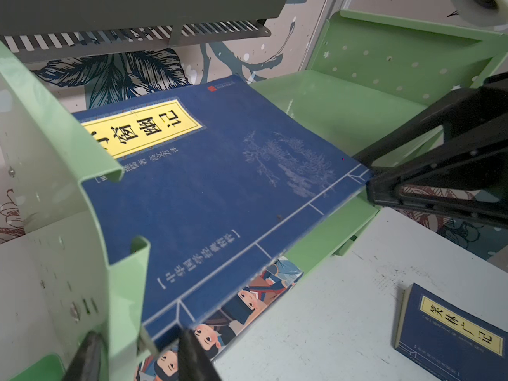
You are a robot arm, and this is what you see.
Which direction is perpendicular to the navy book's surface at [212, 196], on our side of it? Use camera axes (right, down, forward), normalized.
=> [0.40, -0.68, -0.62]
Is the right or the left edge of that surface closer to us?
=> left
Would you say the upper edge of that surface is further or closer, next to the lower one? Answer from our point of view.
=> further
